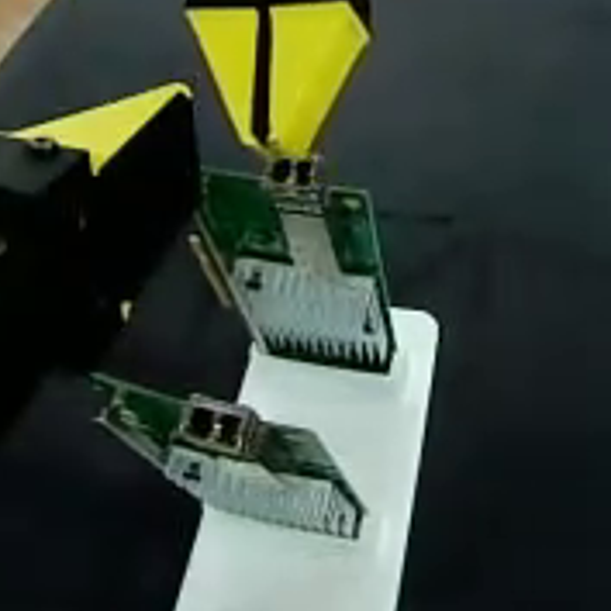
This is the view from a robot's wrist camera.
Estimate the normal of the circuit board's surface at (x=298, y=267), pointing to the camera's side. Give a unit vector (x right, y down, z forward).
x=-0.22, y=0.87, z=-0.44
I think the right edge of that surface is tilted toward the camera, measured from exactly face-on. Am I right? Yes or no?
yes
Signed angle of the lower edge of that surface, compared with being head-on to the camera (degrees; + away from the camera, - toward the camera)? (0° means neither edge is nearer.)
60
